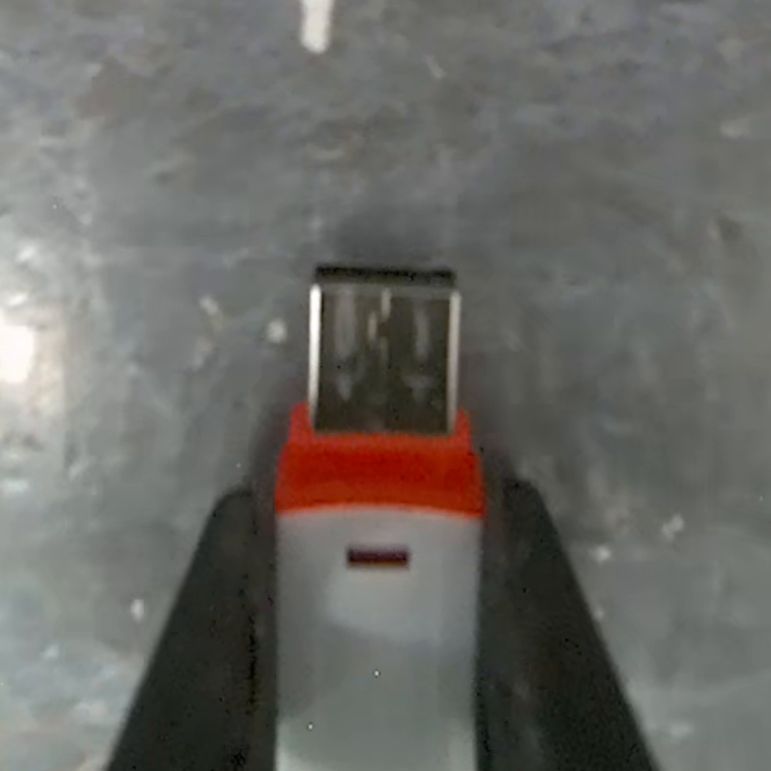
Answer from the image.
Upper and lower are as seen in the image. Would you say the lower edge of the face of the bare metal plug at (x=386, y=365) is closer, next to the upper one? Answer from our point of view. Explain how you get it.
Normal (right, down, forward): x=-0.01, y=0.36, z=-0.93
Result: No.
